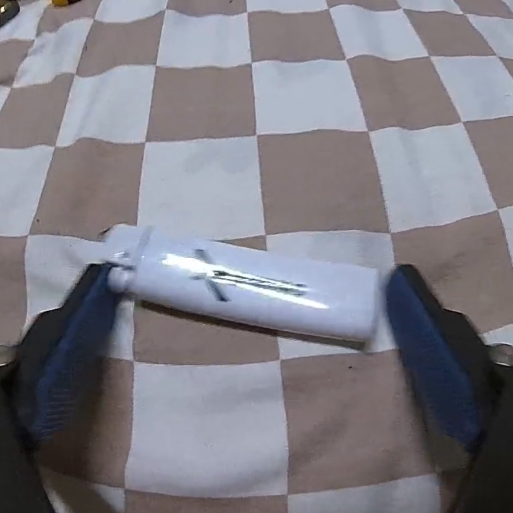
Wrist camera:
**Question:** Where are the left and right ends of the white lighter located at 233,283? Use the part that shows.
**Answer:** 87,245 and 381,311

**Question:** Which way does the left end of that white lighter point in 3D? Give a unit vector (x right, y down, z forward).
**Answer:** (-0.97, -0.20, 0.10)

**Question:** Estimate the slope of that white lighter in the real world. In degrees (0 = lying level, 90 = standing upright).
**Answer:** 1 degree

